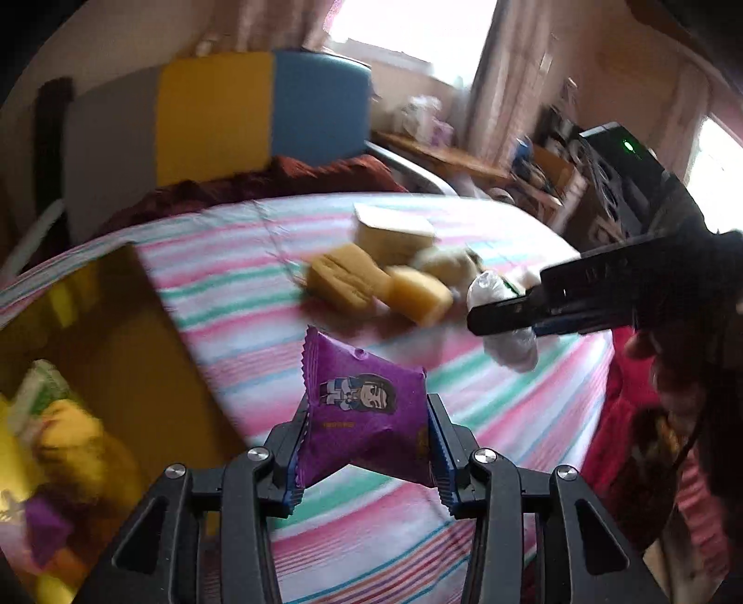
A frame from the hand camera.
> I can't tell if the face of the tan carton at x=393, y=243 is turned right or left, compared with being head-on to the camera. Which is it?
right
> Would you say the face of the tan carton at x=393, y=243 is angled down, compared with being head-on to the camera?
yes
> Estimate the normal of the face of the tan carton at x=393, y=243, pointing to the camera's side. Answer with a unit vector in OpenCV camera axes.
(0.15, 0.61, -0.78)
